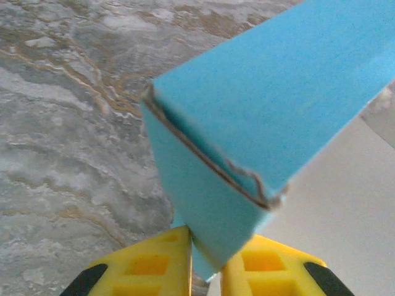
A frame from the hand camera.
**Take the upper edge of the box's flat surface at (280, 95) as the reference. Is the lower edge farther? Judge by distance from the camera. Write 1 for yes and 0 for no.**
0

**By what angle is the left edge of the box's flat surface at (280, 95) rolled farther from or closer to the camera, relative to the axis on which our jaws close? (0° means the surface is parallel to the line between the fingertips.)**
5 deg closer to the camera

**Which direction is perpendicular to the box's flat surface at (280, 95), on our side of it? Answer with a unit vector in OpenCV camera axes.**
x=0.07, y=-0.46, z=-0.89

